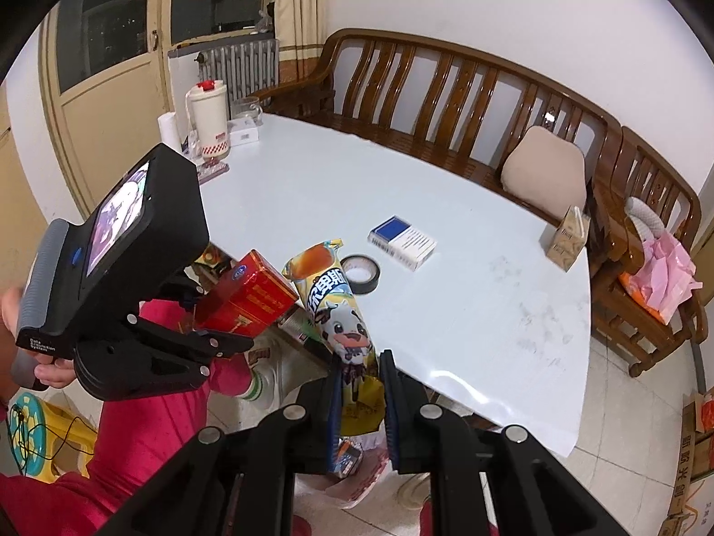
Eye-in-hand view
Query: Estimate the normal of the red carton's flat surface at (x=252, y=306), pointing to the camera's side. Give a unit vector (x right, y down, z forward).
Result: [0.59, 0.57, -0.58]
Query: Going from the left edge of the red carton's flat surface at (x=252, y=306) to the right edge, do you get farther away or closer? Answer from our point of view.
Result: Farther away
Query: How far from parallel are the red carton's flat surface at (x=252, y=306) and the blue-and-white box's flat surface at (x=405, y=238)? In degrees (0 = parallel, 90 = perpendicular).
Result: 85°
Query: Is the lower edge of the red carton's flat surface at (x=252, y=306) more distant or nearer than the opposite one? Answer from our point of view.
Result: More distant
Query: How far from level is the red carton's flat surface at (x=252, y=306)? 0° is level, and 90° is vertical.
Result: 85°
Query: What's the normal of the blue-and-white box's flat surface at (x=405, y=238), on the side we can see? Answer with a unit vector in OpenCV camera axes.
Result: [0.10, -0.68, -0.72]
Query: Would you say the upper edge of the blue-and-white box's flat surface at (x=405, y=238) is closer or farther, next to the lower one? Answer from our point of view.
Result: Farther
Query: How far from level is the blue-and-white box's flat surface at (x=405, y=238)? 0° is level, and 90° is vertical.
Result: 2°
